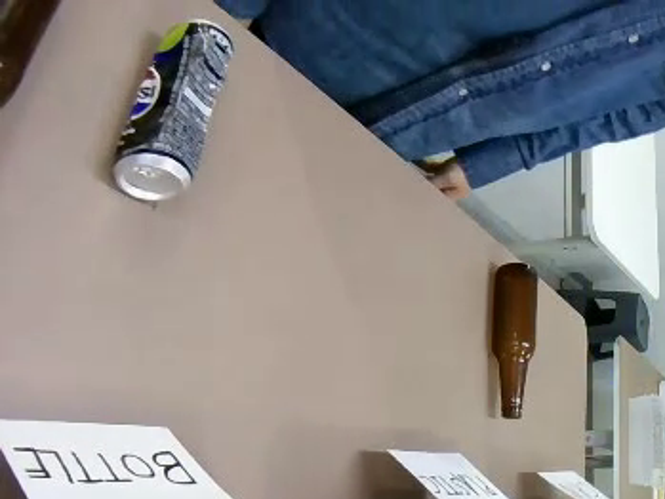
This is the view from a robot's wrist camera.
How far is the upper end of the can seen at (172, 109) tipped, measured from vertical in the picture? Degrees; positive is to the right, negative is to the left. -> 18
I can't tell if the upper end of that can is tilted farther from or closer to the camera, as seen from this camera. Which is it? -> Farther from the camera
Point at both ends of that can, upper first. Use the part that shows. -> (204, 20) and (147, 200)
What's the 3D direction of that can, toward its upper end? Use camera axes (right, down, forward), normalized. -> (0.12, -0.93, 0.35)
